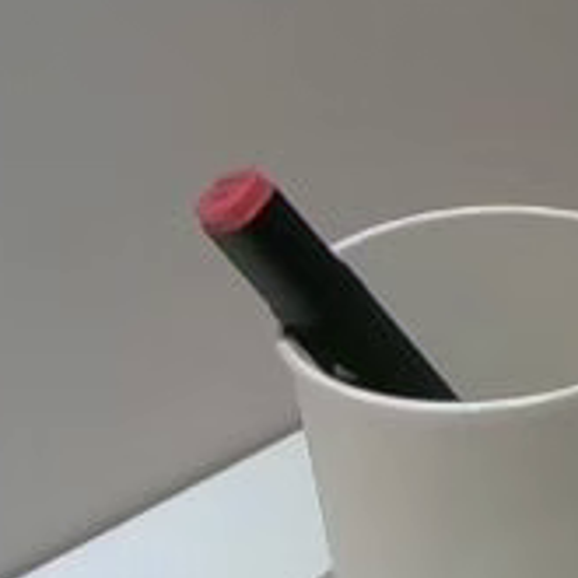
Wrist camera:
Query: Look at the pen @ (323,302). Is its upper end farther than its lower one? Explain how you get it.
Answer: Ends: upper (211,185); lower (432,417)
Axis, lower to upper (right, down, forward): (-0.59, -0.64, -0.49)
Result: nope
